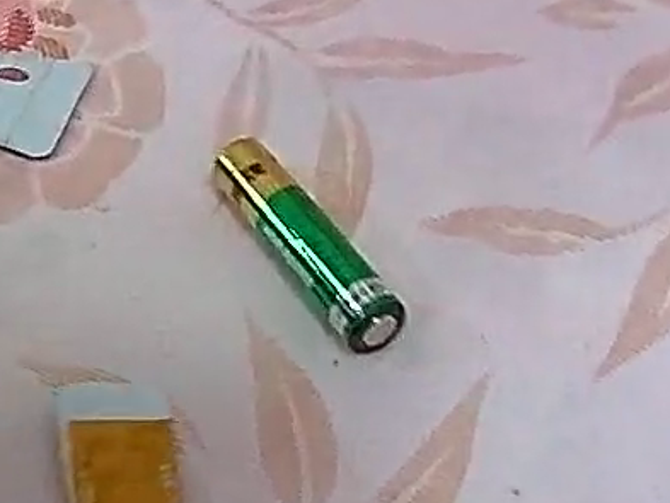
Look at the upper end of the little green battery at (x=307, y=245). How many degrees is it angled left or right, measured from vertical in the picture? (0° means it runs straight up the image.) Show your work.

Ends: upper (x=227, y=145); lower (x=386, y=346)
Result: Left by 38 degrees

